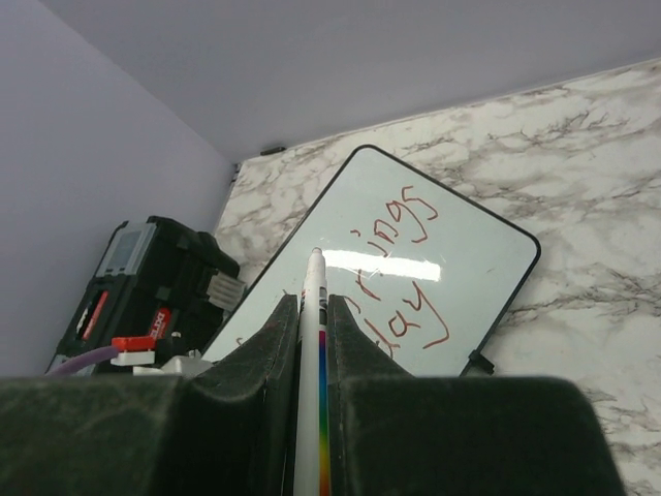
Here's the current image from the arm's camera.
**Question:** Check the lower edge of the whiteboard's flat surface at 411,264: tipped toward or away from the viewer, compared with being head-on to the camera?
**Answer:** Toward.

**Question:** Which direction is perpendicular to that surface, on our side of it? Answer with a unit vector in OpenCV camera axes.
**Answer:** (-0.15, -0.28, -0.95)

